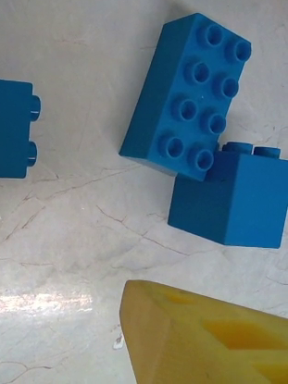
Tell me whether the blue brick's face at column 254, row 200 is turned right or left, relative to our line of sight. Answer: right
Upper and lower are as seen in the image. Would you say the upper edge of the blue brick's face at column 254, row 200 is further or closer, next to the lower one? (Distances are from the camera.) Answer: closer
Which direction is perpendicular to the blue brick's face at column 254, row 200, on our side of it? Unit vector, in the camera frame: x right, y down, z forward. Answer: (0.61, 0.15, -0.78)
